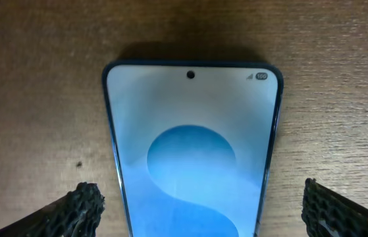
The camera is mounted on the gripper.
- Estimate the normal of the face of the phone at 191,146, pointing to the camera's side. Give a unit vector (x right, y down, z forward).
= [-0.12, 0.40, -0.91]
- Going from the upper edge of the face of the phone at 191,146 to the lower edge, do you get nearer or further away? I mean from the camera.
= further away
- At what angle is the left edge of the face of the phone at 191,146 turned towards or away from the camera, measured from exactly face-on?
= away from the camera by 6 degrees
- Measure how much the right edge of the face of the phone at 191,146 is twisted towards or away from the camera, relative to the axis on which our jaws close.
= towards the camera by 2 degrees
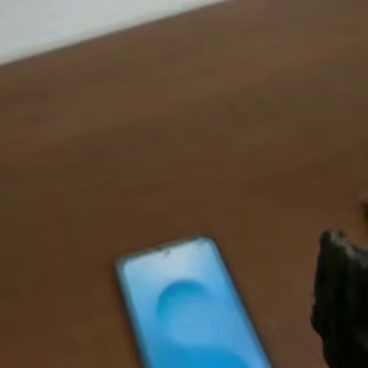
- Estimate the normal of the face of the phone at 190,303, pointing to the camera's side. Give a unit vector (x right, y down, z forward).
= [-0.03, -0.57, -0.82]
